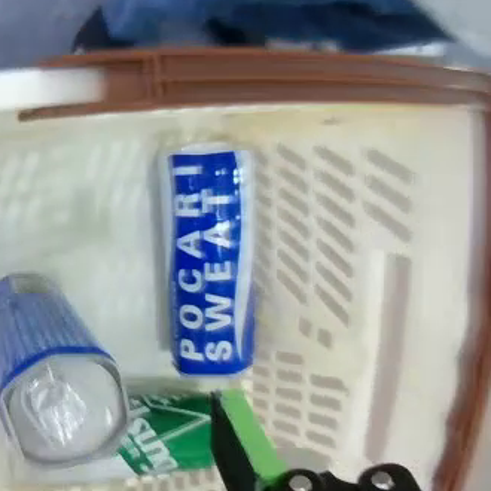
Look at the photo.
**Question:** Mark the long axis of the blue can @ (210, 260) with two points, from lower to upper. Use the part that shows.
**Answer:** (212, 375) and (204, 145)

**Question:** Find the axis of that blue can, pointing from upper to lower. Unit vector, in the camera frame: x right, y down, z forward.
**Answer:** x=0.03, y=0.98, z=0.22

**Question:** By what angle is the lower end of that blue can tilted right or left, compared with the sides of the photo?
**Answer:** Right by 2 degrees

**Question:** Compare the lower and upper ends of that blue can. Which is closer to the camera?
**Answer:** Upper

